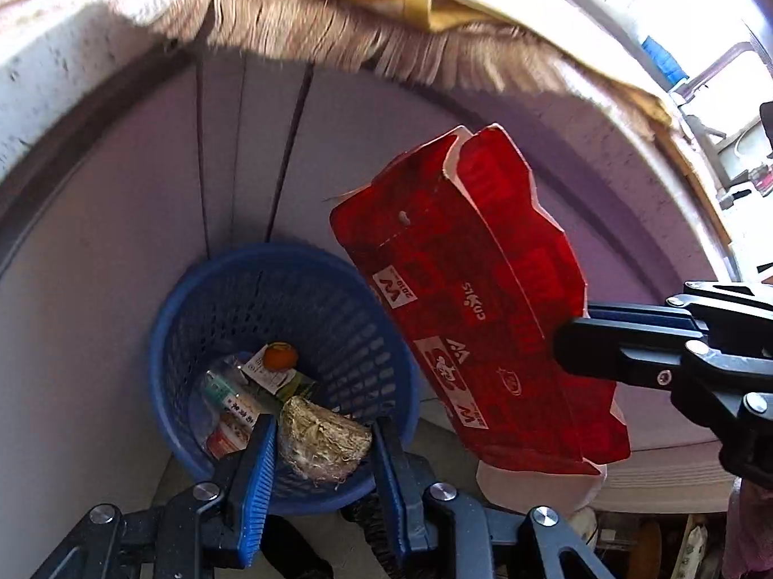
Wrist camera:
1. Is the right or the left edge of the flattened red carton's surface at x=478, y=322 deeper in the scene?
the left edge
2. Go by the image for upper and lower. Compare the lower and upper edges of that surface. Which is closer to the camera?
the upper edge
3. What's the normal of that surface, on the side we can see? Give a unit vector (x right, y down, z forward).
(-0.59, 0.49, -0.65)
